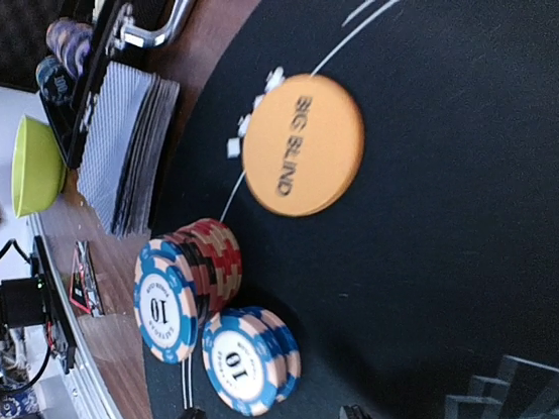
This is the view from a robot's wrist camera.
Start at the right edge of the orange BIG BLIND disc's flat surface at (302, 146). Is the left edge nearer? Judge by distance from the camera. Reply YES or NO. NO
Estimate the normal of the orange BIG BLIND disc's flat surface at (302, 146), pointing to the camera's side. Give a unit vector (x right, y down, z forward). [-0.64, -0.02, -0.77]
